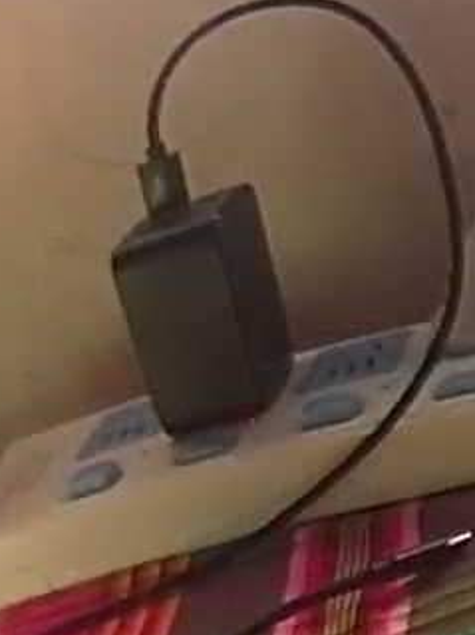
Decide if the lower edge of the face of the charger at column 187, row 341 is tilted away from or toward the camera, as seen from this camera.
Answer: Away from the camera
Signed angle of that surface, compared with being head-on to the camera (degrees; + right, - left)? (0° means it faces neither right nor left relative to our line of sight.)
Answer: -13
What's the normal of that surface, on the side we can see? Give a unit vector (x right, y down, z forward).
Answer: (-0.17, 0.38, -0.91)
